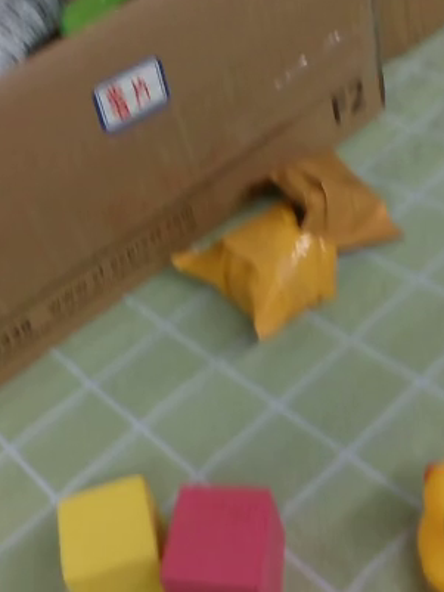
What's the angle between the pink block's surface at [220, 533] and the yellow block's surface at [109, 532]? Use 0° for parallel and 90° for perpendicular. 2°
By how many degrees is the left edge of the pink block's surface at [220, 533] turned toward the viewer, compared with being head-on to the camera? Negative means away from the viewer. -12
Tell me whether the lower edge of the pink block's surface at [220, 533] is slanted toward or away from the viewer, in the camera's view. toward
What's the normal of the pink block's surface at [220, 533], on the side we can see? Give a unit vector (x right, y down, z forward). (-0.18, -0.66, -0.73)
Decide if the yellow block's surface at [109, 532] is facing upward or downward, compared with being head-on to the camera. up
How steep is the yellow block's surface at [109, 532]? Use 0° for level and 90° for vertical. 1°
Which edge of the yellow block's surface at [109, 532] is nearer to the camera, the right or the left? right
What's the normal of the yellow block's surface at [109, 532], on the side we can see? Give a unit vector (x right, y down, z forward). (-0.21, -0.68, -0.70)
